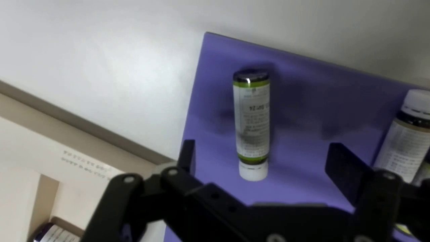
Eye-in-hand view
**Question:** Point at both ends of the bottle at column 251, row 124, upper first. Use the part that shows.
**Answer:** column 250, row 69 and column 251, row 181

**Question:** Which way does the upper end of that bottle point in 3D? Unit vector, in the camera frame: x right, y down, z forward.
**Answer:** x=-0.06, y=-0.93, z=-0.35

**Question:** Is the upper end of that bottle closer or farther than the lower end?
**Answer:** Closer

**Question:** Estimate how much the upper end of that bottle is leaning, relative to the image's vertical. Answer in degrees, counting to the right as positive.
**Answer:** -1

